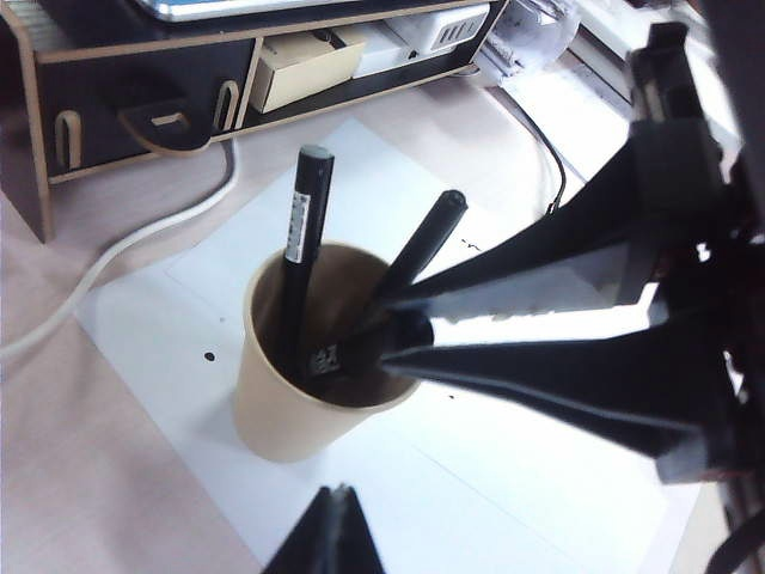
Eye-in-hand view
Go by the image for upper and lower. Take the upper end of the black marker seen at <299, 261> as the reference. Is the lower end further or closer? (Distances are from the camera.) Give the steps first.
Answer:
Ends: lower <281, 375>; upper <317, 146>
Axis, upper to lower (right, down, forward): [-0.21, 0.85, 0.49]
Result: further
